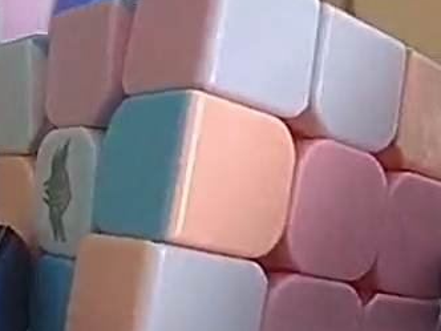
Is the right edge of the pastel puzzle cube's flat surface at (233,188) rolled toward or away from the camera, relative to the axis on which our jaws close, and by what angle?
away by 35 deg
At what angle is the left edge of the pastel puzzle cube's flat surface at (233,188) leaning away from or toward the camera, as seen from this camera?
toward by 36 deg
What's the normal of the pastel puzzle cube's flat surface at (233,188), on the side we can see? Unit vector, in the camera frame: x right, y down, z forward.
x=0.57, y=0.04, z=-0.82
